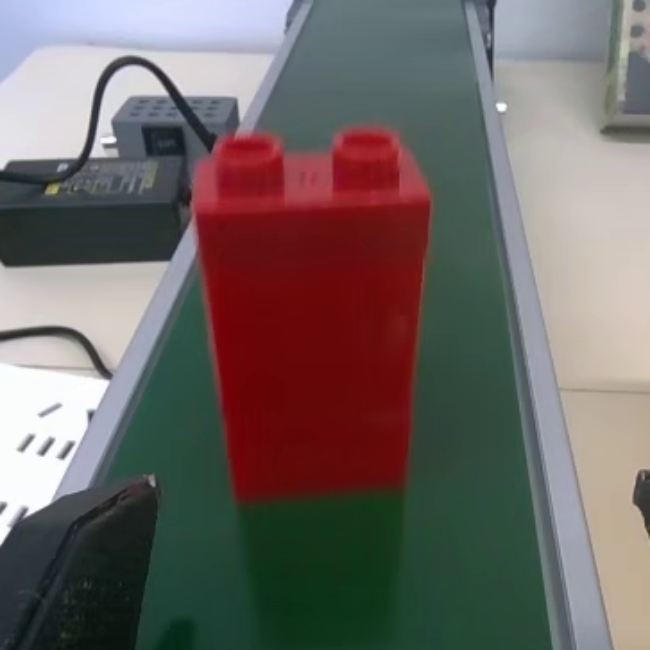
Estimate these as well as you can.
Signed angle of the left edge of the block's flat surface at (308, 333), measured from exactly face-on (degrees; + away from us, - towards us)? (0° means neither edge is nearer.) -5
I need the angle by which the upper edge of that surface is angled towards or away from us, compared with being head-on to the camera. towards by 33°
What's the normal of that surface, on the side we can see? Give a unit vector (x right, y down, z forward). (0.09, 0.54, -0.84)
